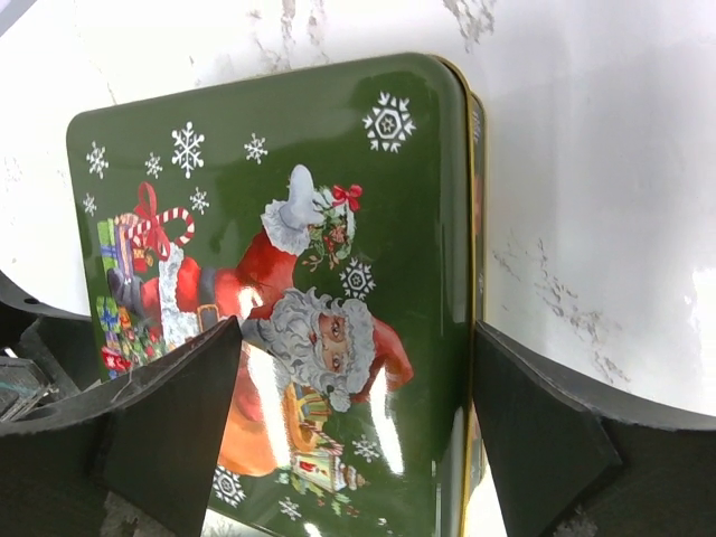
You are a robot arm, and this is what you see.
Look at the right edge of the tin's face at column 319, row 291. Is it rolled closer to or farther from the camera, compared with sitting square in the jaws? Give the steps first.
Normal (right, down, forward): x=-0.44, y=0.17, z=-0.88
Line between the fingertips: x=1.00, y=-0.01, z=0.01
Result: closer to the camera
